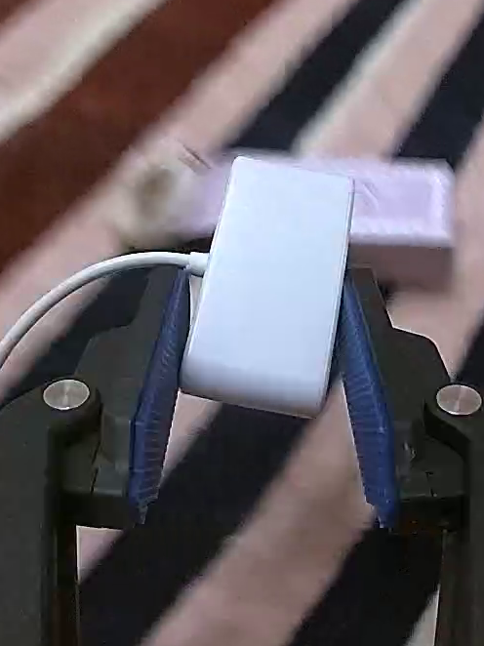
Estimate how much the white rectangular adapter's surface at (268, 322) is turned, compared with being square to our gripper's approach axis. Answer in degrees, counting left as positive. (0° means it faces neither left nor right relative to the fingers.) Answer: 0
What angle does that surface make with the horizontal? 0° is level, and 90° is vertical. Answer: 26 degrees.
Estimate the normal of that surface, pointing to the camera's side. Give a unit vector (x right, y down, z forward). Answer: (-0.01, 0.01, -1.00)
